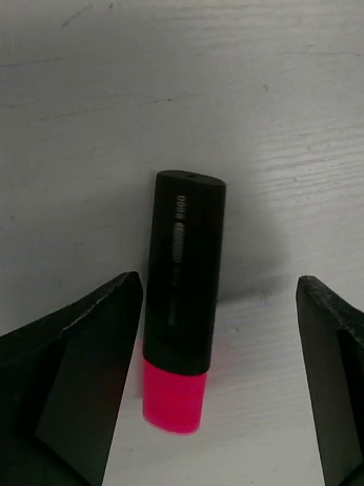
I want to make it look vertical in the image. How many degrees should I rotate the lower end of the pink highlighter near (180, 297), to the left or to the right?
Turn it 6 deg right.
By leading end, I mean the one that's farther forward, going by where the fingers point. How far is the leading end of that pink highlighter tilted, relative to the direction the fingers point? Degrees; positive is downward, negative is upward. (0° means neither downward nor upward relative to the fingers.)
-59
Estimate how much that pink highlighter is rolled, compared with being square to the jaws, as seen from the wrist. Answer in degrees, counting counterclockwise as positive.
-9
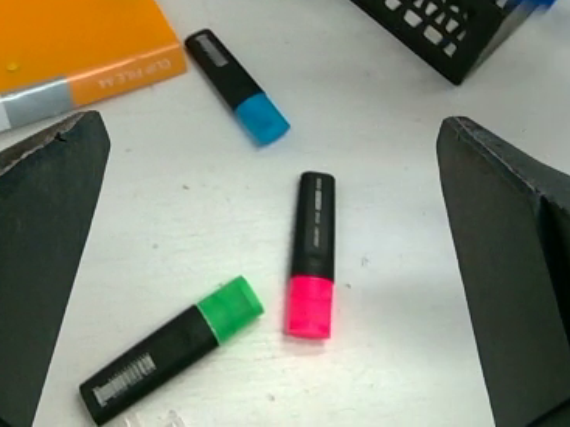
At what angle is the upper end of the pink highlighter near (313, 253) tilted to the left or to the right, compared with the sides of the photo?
4 deg right.
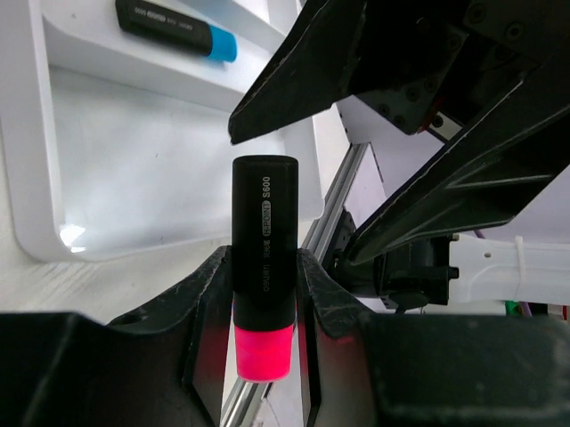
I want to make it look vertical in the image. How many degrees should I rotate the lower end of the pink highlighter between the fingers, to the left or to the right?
0 deg.
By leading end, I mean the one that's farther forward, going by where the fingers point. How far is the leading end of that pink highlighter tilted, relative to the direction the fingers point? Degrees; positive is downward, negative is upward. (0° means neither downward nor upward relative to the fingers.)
-59
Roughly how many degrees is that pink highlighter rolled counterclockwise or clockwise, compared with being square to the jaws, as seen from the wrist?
1 deg CW.
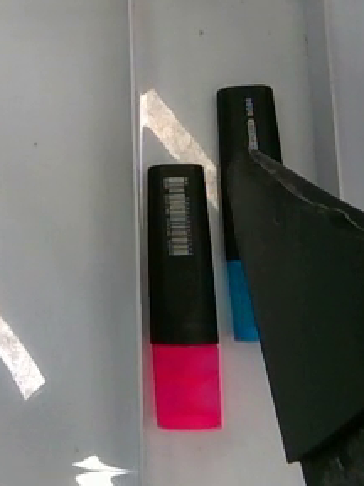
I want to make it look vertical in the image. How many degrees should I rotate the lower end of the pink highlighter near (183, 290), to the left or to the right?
Turn it 4 deg left.
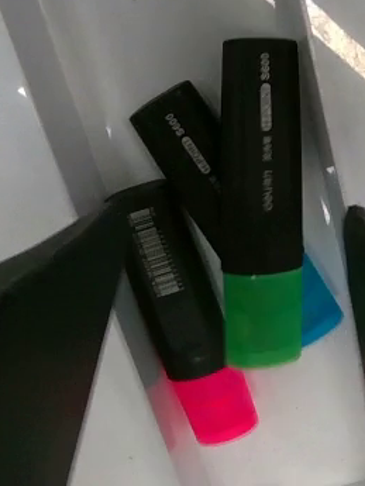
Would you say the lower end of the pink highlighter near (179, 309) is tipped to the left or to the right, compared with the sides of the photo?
Right.
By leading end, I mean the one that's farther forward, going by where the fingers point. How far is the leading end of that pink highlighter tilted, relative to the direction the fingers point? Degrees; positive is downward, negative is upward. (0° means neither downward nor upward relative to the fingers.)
-53
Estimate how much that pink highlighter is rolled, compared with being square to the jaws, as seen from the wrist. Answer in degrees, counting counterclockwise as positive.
19
